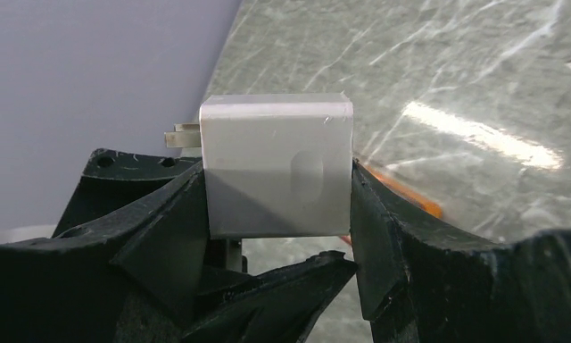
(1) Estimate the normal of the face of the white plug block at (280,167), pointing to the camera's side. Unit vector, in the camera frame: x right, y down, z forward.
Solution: (-0.01, 0.36, -0.93)
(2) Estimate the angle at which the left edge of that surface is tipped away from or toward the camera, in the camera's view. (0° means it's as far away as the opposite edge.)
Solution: Away from the camera by 1°
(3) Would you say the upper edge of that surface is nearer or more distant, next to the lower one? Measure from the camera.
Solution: Nearer
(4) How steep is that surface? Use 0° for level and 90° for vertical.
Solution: 49°
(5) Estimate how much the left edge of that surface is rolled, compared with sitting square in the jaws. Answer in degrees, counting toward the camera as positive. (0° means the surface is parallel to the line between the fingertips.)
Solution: 1
